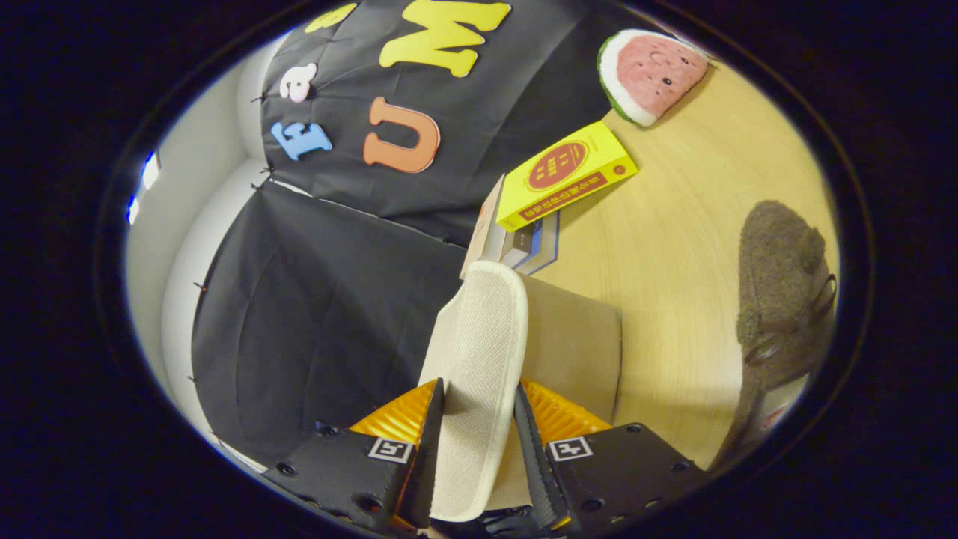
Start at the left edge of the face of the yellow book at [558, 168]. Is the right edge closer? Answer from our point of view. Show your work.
Normal (right, down, forward): [-0.76, -0.43, -0.48]
Result: Yes.

